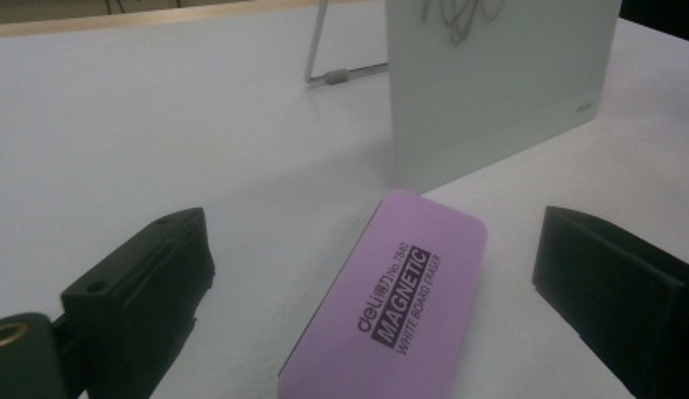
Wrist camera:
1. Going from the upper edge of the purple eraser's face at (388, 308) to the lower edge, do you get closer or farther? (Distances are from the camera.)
closer
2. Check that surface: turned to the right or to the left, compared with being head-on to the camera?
right
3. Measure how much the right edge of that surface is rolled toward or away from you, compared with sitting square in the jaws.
5° away
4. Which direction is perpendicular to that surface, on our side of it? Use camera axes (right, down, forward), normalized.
x=0.11, y=-0.68, z=-0.72
